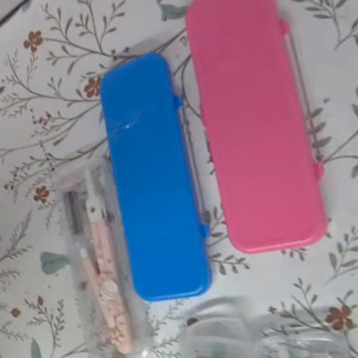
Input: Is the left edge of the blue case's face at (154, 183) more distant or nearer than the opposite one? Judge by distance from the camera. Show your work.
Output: Normal (right, down, forward): (-0.31, -0.14, -0.94)
Result: More distant
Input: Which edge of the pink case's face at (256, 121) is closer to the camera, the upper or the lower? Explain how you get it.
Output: Normal (right, down, forward): (-0.33, -0.13, -0.94)
Result: The lower edge
